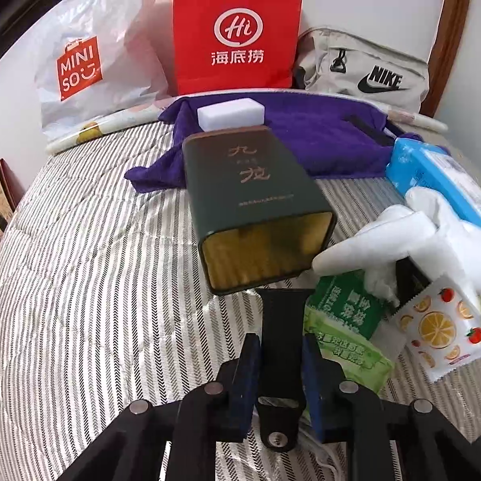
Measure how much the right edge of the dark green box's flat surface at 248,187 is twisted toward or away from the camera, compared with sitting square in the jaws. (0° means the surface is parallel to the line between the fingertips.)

Away by 4°.

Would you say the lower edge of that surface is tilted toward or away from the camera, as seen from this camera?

Toward.

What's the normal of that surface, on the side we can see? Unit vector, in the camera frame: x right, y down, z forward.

[-0.04, -0.64, -0.77]

